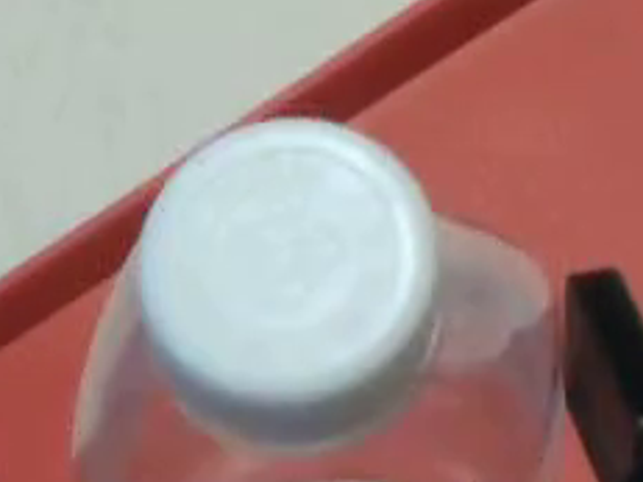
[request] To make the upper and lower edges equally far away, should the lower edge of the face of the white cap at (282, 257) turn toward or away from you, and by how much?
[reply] Turn it away from me by 20 deg
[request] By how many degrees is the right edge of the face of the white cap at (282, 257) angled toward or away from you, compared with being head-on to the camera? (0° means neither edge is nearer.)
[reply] Toward me by 3 deg
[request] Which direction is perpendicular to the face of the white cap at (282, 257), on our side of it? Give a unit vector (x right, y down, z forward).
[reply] [-0.03, -0.35, -0.94]
